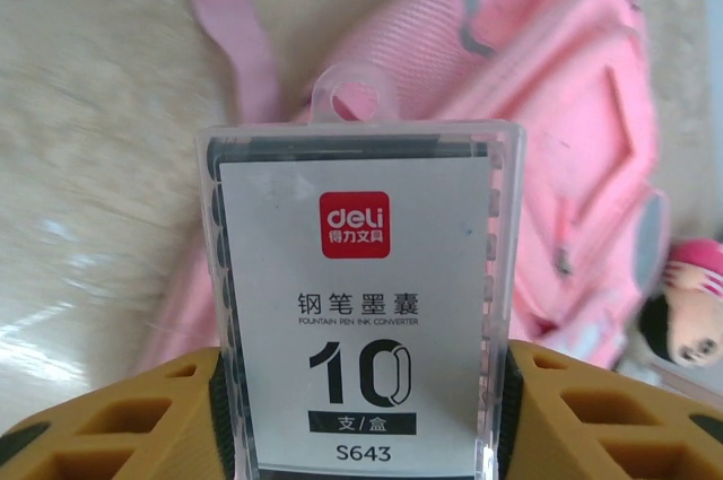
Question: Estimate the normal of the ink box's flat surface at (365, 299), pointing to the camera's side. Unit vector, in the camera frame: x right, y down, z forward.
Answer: [-0.04, 0.30, -0.95]

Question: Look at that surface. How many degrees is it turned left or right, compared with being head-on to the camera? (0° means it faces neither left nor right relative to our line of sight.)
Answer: 2° left

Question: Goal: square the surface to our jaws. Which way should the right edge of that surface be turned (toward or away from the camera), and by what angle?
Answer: turn it 2° away from the camera

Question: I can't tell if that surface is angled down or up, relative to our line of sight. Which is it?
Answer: down

